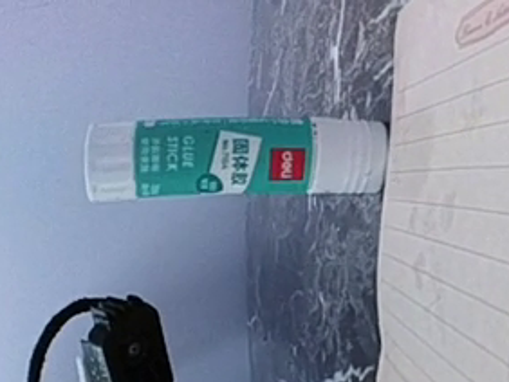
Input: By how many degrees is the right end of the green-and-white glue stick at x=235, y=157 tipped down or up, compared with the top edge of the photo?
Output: up by 1°
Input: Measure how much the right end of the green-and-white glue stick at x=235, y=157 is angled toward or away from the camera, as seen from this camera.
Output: away by 2°
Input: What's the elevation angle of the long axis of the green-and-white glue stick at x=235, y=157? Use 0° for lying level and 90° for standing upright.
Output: 89°
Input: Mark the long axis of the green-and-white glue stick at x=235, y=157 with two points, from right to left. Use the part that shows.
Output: x=385, y=159 and x=85, y=166
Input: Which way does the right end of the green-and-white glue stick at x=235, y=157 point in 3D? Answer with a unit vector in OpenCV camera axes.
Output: (1.00, 0.00, 0.07)
